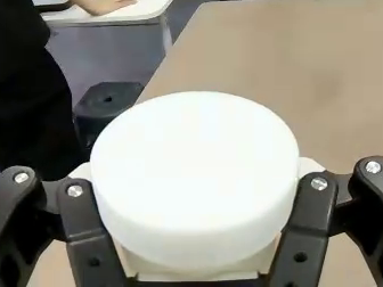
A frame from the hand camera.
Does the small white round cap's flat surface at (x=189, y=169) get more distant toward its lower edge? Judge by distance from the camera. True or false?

false

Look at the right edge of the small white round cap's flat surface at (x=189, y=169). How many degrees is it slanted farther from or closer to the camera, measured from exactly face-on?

7° closer

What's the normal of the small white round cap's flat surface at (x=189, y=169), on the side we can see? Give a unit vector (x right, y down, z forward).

x=-0.09, y=-0.74, z=-0.67

